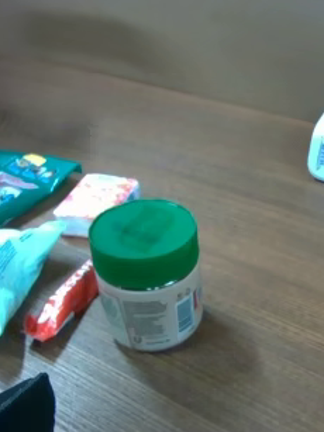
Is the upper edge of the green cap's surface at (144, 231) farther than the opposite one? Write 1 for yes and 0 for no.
1
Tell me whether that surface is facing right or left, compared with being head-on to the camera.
left
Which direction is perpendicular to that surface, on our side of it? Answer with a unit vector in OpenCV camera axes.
(-0.09, -0.83, -0.56)
